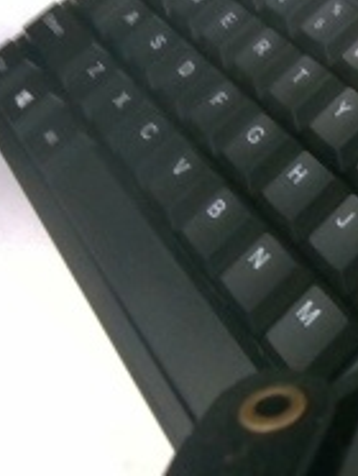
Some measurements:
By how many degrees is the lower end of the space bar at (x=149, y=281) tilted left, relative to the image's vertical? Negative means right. -34
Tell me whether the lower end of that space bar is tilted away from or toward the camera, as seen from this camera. toward
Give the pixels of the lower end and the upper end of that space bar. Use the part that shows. (x=226, y=394) and (x=69, y=161)
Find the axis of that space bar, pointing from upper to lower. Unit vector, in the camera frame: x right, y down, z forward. (0.41, 0.59, -0.70)
